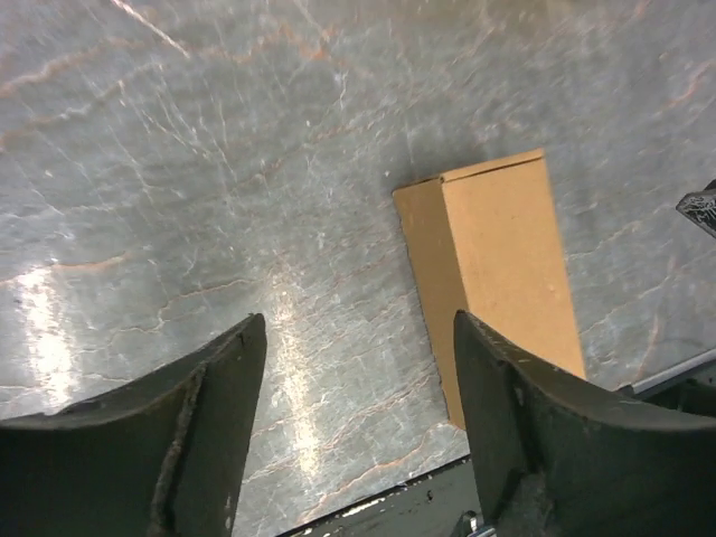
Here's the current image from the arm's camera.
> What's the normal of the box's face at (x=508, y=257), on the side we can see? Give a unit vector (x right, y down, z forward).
[0.44, 0.01, -0.90]
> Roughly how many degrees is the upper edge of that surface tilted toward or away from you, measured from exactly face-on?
Away by 1°
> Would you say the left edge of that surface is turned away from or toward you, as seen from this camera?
Toward
